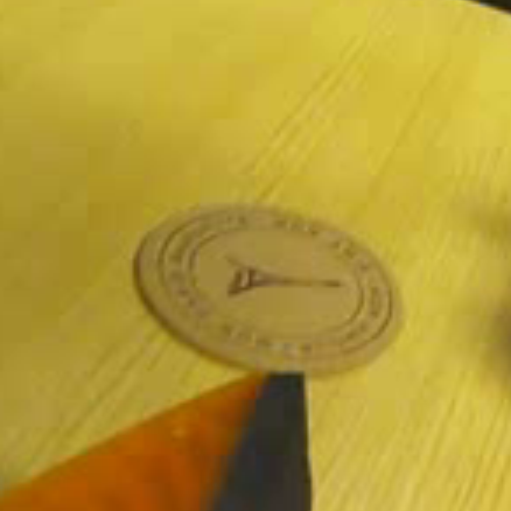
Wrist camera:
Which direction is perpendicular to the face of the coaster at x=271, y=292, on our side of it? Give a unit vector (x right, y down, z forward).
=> [0.26, -0.69, -0.67]
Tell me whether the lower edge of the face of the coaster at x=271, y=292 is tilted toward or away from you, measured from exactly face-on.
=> toward
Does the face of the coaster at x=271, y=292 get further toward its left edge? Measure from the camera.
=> nope
